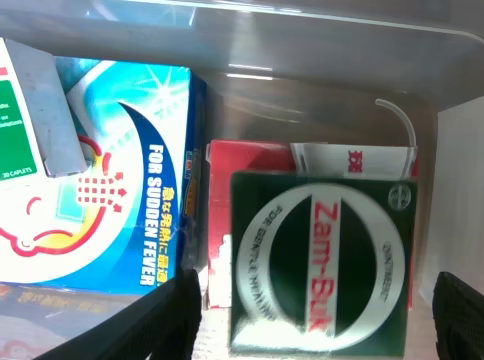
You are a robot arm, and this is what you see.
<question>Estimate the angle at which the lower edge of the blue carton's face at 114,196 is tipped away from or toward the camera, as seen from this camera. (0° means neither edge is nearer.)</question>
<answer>6 degrees away</answer>
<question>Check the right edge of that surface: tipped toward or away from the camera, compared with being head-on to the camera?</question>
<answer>Toward</answer>
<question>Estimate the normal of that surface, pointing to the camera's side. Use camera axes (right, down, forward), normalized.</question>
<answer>[-0.23, 0.04, -0.97]</answer>
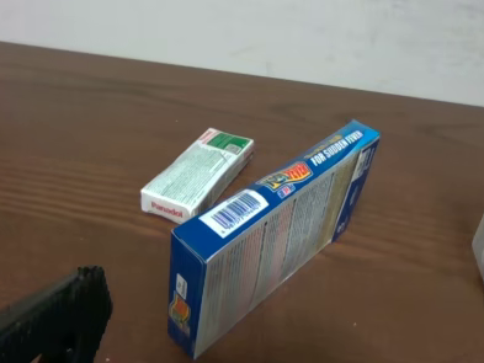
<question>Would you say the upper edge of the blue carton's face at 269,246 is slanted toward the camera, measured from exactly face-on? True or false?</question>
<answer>True</answer>
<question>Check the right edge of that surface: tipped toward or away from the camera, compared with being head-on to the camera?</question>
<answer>Away</answer>
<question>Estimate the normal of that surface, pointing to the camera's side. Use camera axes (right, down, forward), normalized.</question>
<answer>[0.70, 0.52, -0.49]</answer>
